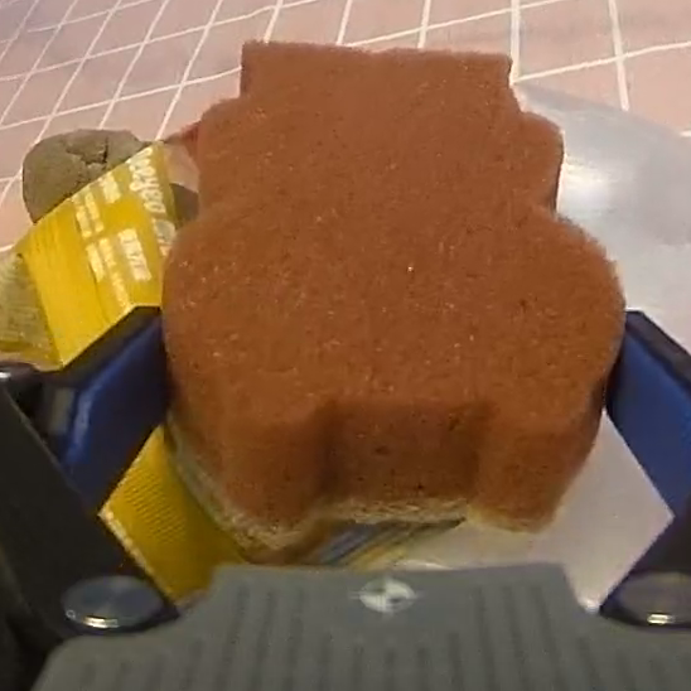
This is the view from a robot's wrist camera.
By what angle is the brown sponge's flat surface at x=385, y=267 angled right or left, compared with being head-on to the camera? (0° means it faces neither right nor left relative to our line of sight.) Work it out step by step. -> Normal (right, down, forward): [0.00, -0.68, -0.74]
Result: Right by 2 degrees
